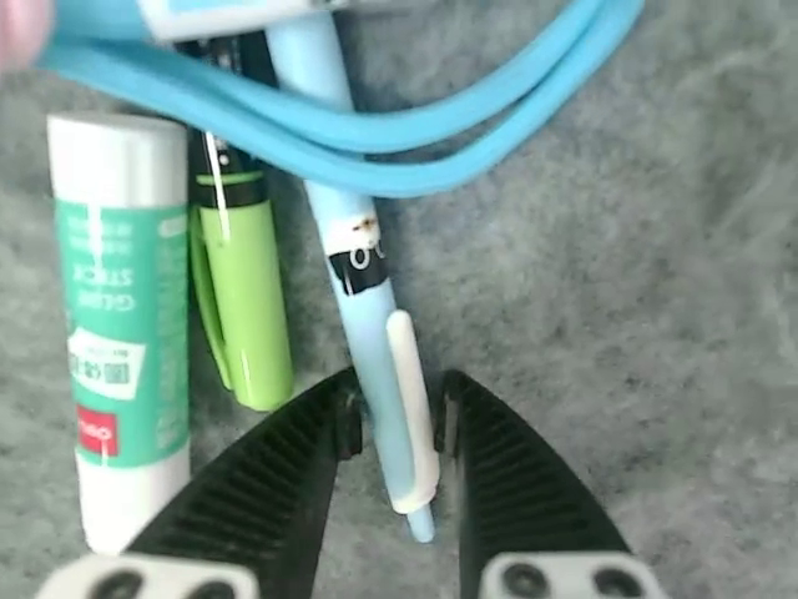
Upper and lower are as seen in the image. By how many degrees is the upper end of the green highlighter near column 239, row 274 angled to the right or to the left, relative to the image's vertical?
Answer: left by 9 deg
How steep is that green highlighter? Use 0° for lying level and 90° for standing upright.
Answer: 1 deg
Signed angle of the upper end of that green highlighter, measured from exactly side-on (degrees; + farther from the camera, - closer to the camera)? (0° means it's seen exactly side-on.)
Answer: -18
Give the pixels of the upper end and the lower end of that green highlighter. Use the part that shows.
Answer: column 215, row 129 and column 262, row 412
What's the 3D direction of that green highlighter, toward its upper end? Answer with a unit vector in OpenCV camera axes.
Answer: x=-0.06, y=-0.93, z=-0.36
